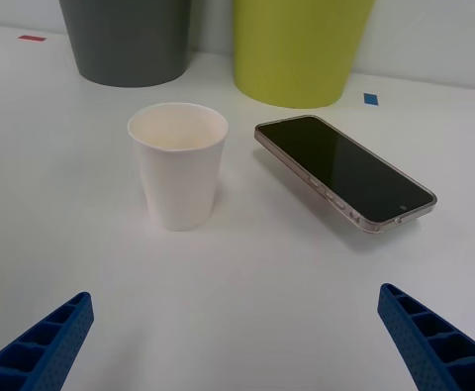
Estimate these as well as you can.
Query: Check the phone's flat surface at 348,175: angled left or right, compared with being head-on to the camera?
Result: Right
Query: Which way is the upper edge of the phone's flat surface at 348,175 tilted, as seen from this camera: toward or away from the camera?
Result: Away
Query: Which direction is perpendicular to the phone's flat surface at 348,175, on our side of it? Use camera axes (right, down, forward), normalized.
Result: x=0.08, y=-0.78, z=-0.62
